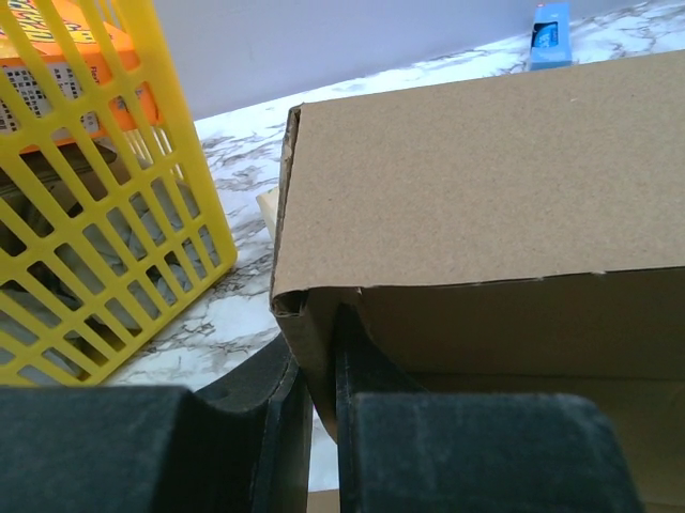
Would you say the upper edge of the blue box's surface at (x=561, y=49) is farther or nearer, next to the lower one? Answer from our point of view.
Farther

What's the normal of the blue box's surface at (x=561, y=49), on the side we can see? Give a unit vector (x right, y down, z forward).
(-0.22, -0.67, -0.71)

